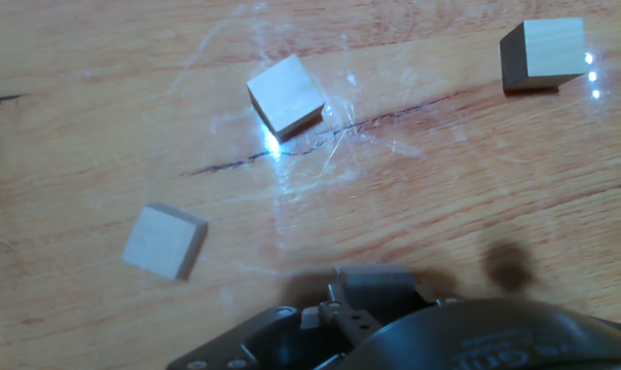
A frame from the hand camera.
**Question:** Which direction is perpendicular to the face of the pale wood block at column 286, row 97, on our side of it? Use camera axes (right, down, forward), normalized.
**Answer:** [0.02, -0.01, -1.00]

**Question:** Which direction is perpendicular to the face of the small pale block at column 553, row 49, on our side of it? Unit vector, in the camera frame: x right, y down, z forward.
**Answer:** [-0.01, -0.01, -1.00]

